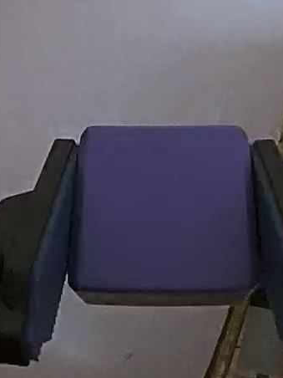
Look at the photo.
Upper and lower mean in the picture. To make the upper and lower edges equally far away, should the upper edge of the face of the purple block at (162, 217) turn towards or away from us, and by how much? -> turn it towards us by 14°
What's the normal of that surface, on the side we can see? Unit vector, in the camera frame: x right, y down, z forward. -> (-0.02, -0.29, -0.96)
